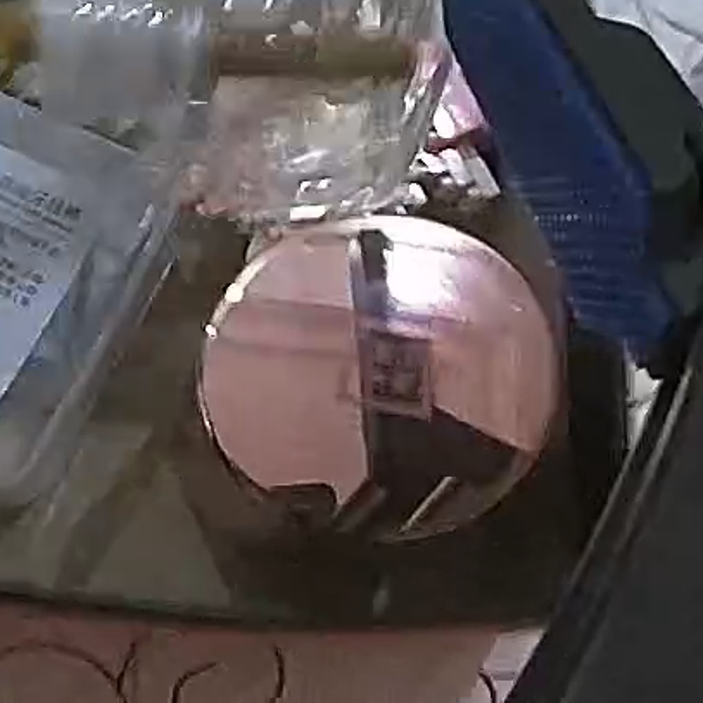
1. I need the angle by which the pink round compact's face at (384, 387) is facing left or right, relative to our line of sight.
Right by 13°
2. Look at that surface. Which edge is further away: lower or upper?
The upper edge
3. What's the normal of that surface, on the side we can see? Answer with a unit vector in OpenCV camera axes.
x=0.20, y=-0.25, z=-0.95
